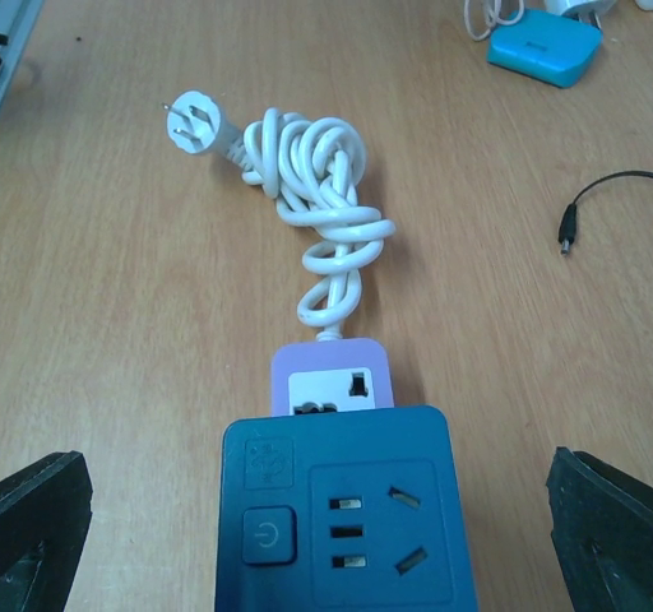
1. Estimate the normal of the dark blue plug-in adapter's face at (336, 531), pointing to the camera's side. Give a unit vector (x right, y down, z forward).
(-0.09, -0.49, -0.87)
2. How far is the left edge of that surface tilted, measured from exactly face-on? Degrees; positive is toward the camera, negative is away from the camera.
-4
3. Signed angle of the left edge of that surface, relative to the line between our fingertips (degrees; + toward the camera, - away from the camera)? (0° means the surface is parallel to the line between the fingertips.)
-6
